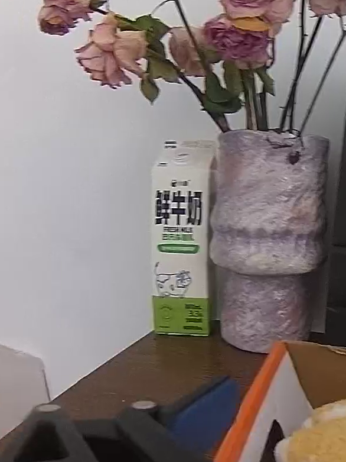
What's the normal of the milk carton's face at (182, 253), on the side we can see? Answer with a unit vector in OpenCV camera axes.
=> x=-0.27, y=0.11, z=-0.96
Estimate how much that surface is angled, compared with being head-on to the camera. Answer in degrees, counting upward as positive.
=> -10
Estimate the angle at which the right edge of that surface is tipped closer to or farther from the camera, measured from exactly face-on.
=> closer by 15 degrees
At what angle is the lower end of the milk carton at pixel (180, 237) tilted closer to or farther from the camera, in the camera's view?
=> farther by 7 degrees
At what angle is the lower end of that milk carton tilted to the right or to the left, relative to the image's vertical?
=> right by 1 degree
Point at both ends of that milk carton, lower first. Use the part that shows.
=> (184, 335) and (182, 139)
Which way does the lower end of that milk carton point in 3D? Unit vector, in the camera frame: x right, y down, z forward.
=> x=0.02, y=0.99, z=0.11
